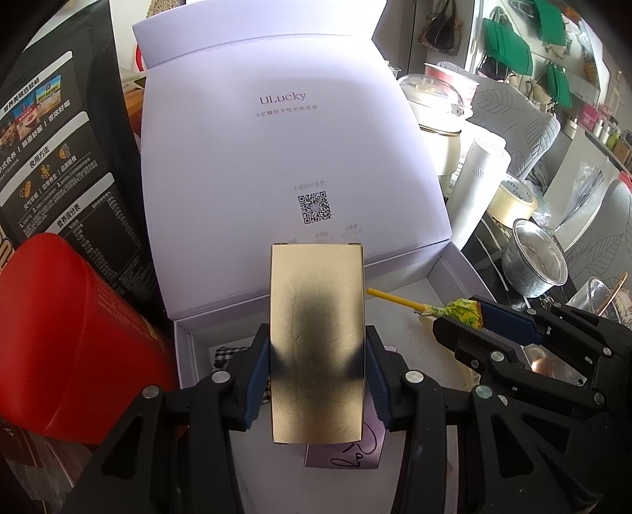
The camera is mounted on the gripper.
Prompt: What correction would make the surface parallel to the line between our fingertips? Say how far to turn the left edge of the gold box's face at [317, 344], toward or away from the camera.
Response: turn it 1° away from the camera

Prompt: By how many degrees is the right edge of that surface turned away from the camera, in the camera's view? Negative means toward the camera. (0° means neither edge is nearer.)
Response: 3

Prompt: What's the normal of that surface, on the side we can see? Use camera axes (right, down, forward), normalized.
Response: x=0.04, y=-0.26, z=-0.96

